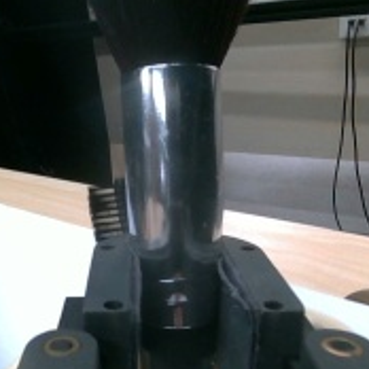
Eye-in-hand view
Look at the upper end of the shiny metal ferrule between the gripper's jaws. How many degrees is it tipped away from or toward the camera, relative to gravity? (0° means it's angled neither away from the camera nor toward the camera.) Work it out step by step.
Ends: upper 167,65; lower 182,327
Axis, lower to upper (right, down, forward): [-0.05, -0.99, -0.14]
Up: [-0.13, -0.89, -0.43]
Result: away from the camera by 17°
